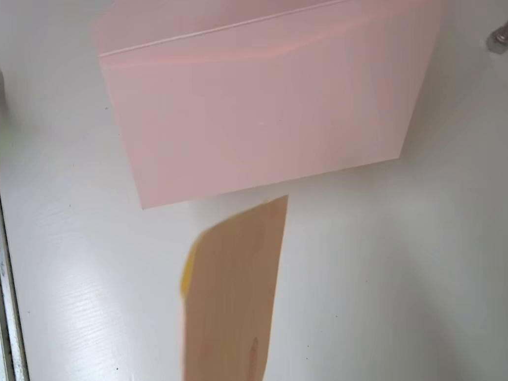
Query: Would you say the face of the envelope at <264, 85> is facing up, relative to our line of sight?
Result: No.
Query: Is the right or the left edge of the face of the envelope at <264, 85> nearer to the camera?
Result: Left.
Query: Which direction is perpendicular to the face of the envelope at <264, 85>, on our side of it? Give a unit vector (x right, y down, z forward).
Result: [0.26, 0.54, -0.80]
